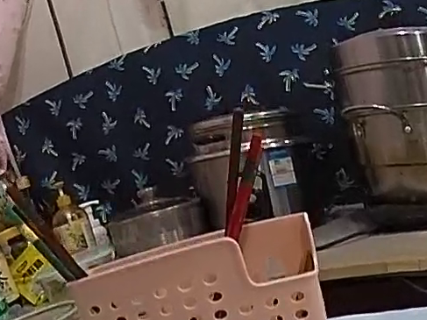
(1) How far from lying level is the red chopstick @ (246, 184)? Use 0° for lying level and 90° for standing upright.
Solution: 63°
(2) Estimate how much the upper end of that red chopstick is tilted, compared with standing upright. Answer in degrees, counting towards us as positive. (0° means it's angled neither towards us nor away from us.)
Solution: 3
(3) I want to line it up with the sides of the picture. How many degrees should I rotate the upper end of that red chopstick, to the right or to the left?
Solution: turn it left by 15°
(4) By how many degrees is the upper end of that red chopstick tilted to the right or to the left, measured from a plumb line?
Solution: right by 27°
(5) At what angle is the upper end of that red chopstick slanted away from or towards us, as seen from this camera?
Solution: towards by 5°
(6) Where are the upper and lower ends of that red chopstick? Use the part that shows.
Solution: (260, 130) and (232, 238)
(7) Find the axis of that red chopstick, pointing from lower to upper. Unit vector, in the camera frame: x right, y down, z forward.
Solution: x=0.21, y=-0.98, z=-0.05
